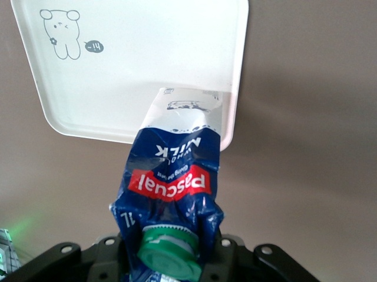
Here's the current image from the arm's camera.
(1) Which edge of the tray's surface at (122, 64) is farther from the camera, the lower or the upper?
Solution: lower
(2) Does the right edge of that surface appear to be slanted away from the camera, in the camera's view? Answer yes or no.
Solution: no
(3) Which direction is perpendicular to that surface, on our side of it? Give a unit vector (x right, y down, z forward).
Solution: x=-0.21, y=0.44, z=-0.87
